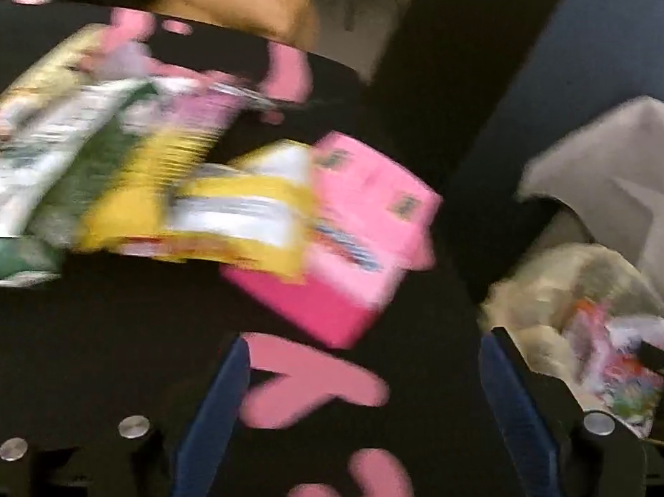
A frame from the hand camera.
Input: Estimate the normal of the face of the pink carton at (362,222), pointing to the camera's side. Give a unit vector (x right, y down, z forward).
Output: x=0.40, y=-0.59, z=-0.70
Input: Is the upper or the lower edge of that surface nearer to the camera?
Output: lower
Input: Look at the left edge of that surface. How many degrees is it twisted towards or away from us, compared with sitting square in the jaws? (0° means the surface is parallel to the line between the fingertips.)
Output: towards by 26°
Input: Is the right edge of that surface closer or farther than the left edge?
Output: farther
